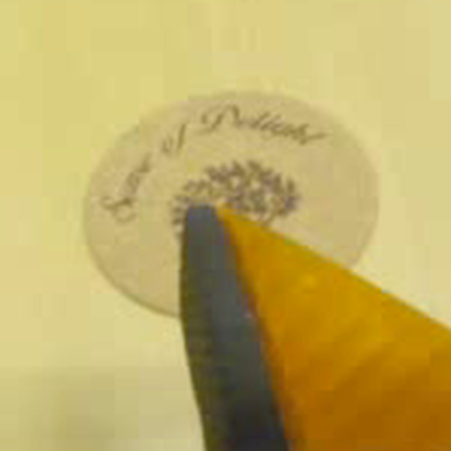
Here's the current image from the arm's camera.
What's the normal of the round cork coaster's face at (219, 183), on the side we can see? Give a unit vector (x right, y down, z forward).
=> x=-0.07, y=-0.37, z=-0.93
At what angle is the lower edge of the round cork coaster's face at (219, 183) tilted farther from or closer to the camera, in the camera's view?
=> 25° closer
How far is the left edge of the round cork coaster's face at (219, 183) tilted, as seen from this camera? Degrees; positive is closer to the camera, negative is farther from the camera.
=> -5
